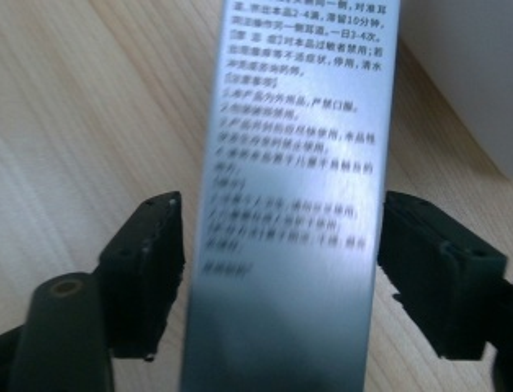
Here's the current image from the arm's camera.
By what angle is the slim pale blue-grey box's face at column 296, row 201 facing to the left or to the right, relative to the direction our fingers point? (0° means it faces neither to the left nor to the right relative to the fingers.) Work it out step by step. Normal (right, down, forward): (0.03, -0.04, -1.00)
Fingers: (-0.02, -0.31, 0.95)
Result: Right by 1 degree
